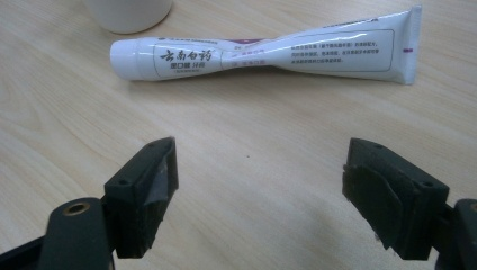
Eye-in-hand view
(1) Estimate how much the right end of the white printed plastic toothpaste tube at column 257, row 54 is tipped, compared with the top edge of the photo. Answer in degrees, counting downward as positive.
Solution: -3
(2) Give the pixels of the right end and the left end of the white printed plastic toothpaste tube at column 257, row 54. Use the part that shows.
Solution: column 419, row 46 and column 111, row 62
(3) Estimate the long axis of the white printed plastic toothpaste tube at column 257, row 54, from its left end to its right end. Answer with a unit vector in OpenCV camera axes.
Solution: [1.00, -0.03, -0.08]
